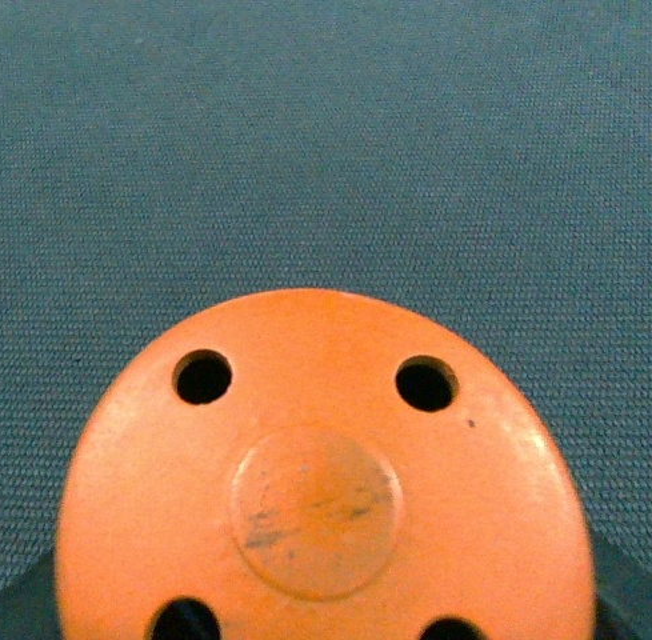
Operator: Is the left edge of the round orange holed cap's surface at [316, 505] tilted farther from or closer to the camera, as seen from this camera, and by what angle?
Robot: 4 degrees closer to the camera
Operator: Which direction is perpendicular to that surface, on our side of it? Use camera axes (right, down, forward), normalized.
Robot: x=0.09, y=-0.35, z=-0.93
